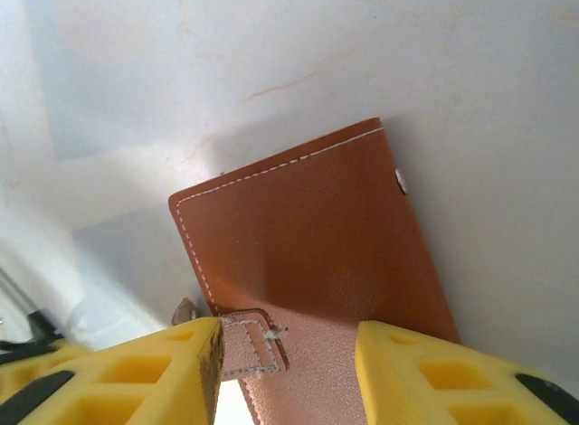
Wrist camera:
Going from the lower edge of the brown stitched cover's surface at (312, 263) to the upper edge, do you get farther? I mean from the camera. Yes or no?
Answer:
No.
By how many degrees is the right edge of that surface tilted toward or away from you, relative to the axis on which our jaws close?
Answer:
Toward by 22°.
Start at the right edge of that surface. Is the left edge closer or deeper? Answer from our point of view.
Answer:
Deeper.
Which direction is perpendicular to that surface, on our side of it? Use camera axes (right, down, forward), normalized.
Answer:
[-0.38, 0.25, -0.89]
